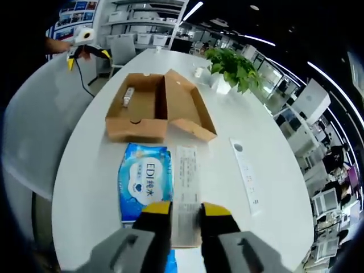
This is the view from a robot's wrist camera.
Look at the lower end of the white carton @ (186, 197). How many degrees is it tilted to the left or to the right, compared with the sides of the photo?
Left by 1°
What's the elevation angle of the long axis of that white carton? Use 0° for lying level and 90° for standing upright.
5°
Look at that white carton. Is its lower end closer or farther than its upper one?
Closer
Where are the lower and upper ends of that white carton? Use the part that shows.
(185, 248) and (187, 145)
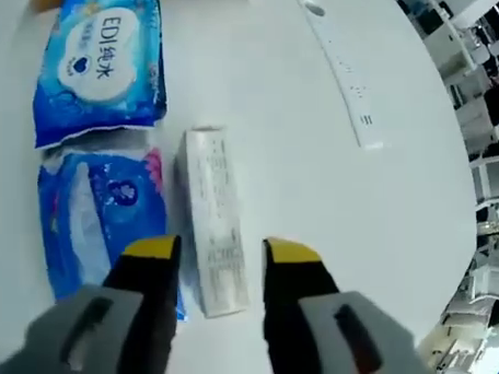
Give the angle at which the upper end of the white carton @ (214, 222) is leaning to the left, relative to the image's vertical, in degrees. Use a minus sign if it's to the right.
9
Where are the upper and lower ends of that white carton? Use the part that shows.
(201, 128) and (229, 315)
